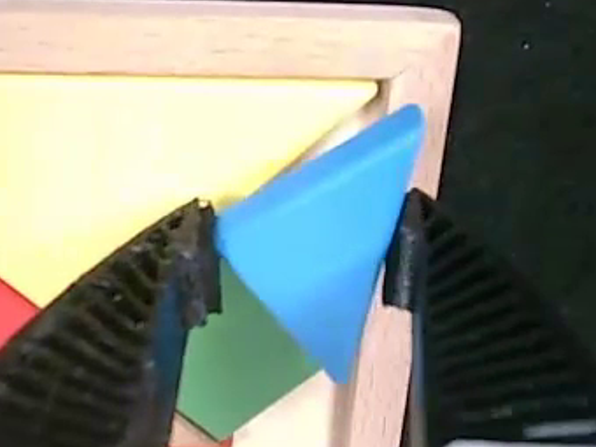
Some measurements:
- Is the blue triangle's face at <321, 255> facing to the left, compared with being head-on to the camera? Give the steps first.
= Normal (right, down, forward): [0.15, 0.44, -0.88]
Result: No.
